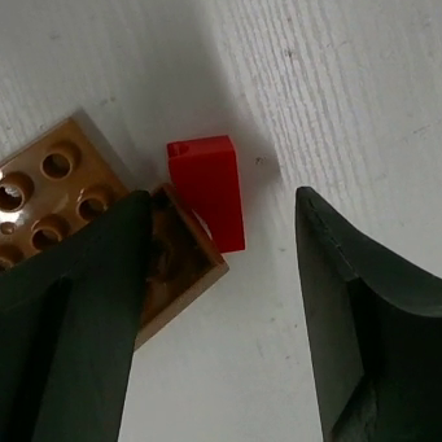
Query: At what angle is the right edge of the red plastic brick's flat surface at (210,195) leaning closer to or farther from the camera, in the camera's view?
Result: 5 degrees farther
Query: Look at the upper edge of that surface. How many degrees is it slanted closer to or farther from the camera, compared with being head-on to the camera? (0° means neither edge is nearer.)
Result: 24 degrees closer
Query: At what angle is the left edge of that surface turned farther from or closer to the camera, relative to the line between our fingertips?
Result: 8 degrees closer
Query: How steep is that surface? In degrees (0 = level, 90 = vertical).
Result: 2 degrees
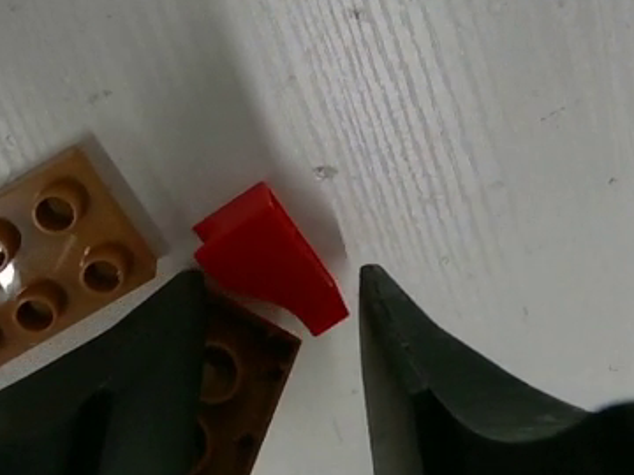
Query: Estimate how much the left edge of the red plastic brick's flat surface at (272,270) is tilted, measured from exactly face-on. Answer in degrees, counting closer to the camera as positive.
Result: 4
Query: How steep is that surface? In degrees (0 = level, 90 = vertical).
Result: 6 degrees
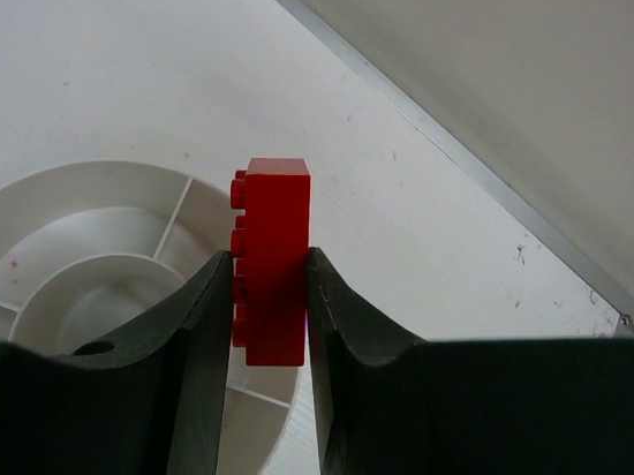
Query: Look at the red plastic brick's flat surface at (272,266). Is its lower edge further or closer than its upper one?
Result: further
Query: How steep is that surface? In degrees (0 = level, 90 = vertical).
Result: 34 degrees
